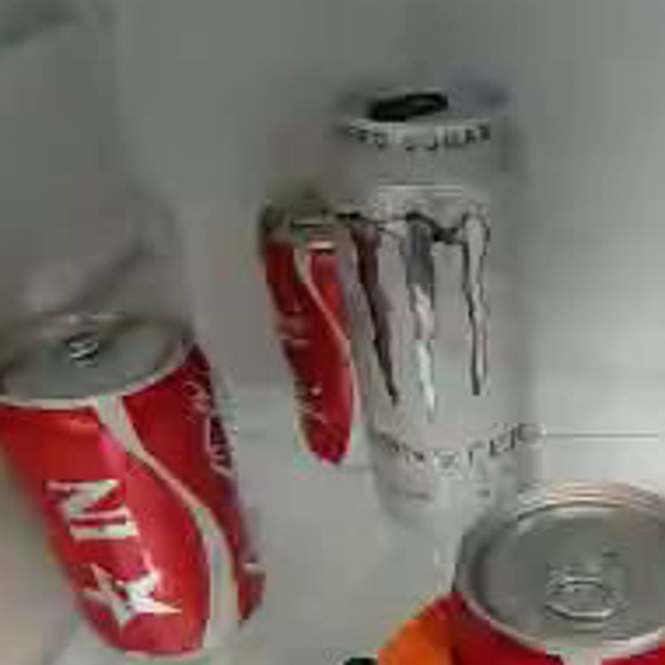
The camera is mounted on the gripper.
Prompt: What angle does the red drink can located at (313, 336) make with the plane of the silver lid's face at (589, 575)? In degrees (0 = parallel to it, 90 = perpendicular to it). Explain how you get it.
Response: Ends: upper (288, 195); lower (337, 468)
Axis, lower to upper (right, down, forward): x=-0.11, y=-0.85, z=-0.52
Other normal: x=-0.10, y=-0.92, z=-0.37
Result: 80 degrees

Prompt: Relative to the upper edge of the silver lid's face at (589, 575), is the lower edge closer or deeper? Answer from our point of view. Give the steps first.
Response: Normal (right, down, forward): x=-0.10, y=-0.92, z=-0.37
Result: closer

